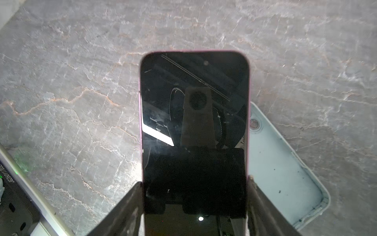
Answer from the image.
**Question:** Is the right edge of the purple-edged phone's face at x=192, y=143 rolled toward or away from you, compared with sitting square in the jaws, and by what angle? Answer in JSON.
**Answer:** {"direction": "toward", "degrees": 2}

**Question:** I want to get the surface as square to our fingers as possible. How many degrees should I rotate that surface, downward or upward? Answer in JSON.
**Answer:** {"turn": "down", "degrees": 23}

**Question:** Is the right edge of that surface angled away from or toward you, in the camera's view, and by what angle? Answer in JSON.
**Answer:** {"direction": "toward", "degrees": 2}

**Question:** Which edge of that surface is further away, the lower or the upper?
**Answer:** lower

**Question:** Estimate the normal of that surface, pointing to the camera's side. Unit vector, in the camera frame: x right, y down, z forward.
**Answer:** [-0.06, 0.09, -0.99]

